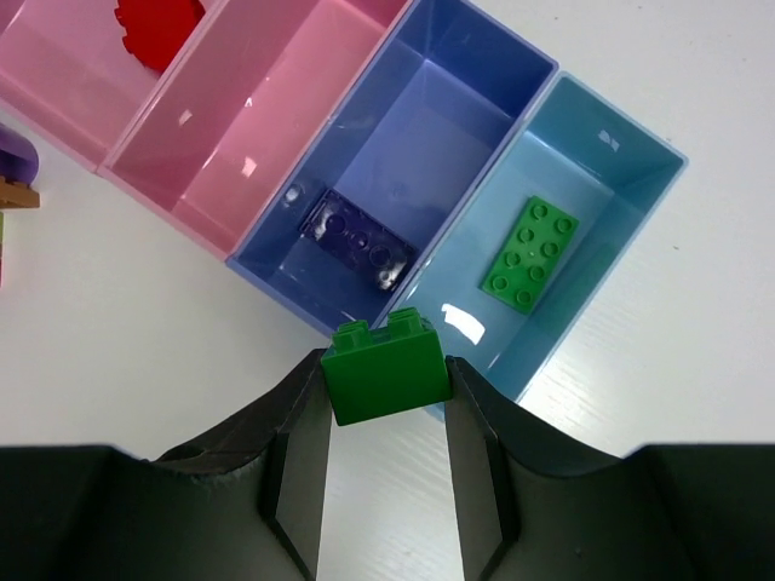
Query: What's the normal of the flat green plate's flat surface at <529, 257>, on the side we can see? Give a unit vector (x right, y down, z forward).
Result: [-0.02, -0.01, -1.00]
